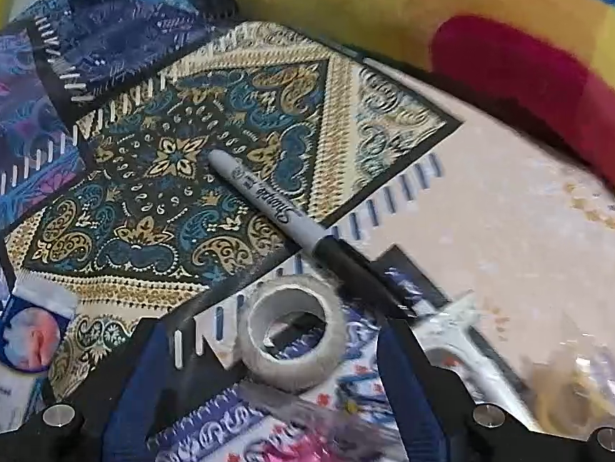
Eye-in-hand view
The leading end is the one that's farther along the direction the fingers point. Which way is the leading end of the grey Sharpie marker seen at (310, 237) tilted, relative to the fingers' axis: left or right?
Left.

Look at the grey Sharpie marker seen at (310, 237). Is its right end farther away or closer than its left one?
Closer.

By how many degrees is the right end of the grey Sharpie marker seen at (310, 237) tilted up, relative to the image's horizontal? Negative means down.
-40

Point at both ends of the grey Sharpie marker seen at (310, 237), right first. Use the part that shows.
(412, 322) and (208, 153)

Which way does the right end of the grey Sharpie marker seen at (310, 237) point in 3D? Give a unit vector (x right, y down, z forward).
[0.68, 0.56, -0.48]

